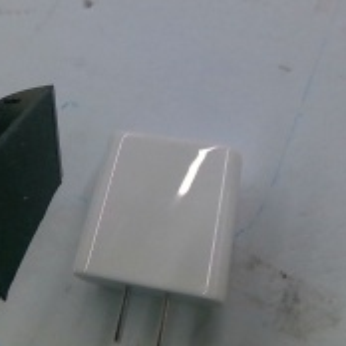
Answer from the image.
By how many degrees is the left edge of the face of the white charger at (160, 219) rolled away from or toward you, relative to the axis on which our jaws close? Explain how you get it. Normal (right, down, forward): [-0.04, -0.34, -0.94]
Line between the fingertips: [1.00, 0.00, -0.01]
Result: away from me by 2 degrees
